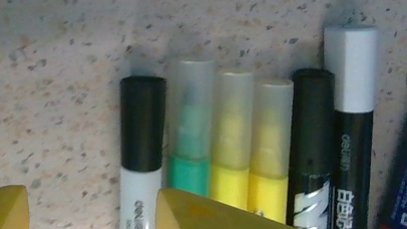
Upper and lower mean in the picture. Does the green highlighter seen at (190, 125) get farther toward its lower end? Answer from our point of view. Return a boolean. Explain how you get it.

Ends: lower (187, 194); upper (193, 58)
Axis, upper to lower (right, down, forward): x=-0.06, y=0.96, z=0.29
Result: true

